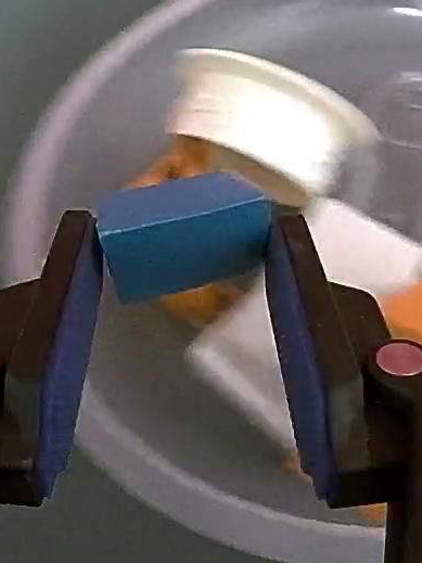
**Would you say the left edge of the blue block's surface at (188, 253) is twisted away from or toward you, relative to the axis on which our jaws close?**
Toward me.

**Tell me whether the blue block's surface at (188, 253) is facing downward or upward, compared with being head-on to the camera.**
Downward.

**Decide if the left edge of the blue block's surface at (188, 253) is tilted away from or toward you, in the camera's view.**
Toward me.

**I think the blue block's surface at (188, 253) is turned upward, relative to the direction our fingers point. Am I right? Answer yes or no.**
No.

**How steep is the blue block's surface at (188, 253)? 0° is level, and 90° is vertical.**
79 degrees.

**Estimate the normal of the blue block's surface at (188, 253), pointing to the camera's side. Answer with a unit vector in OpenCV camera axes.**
(0.18, 0.69, -0.70)

